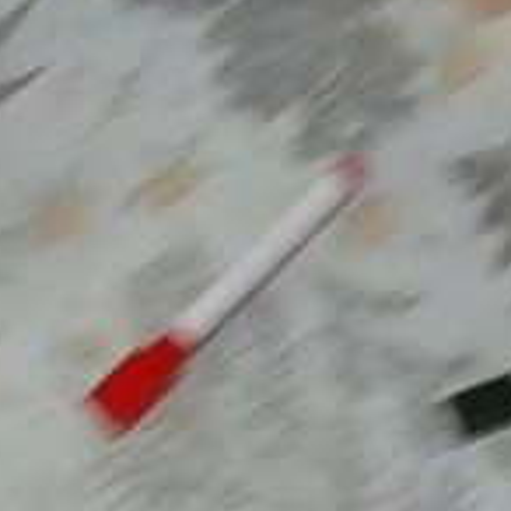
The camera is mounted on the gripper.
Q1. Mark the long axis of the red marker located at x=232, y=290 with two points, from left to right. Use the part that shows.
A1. x=101, y=420 and x=361, y=161

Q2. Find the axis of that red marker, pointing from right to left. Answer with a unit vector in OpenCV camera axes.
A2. (-0.69, 0.69, -0.21)

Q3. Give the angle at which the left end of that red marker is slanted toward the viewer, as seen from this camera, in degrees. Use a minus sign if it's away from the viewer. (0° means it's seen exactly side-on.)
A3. 11

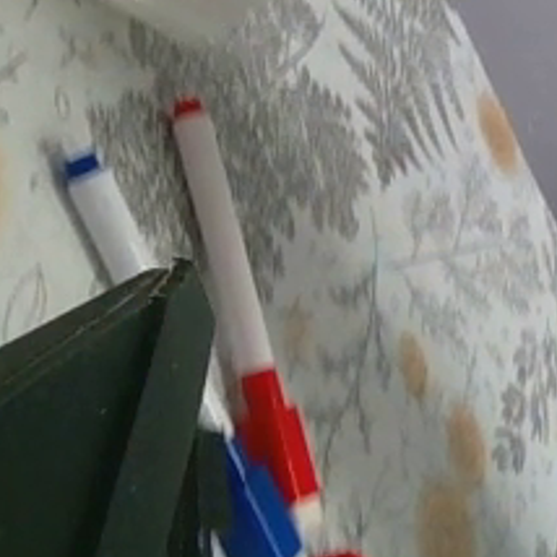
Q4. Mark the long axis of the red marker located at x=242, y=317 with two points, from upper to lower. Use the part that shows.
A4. x=182, y=97 and x=305, y=542

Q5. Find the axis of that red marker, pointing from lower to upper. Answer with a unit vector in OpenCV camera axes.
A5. (-0.28, -0.95, 0.16)

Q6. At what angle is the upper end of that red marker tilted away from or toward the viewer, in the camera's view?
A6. Away by 8 degrees.

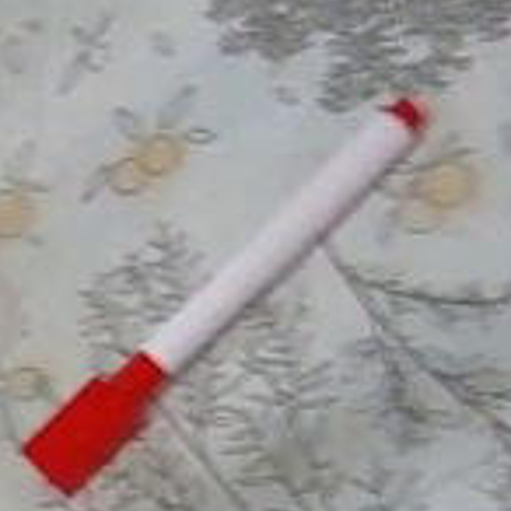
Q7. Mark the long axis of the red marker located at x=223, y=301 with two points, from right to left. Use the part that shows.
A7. x=421, y=109 and x=43, y=474

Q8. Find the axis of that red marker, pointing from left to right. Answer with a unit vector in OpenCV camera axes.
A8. (0.70, -0.70, 0.17)

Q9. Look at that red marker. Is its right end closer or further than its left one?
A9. Further.

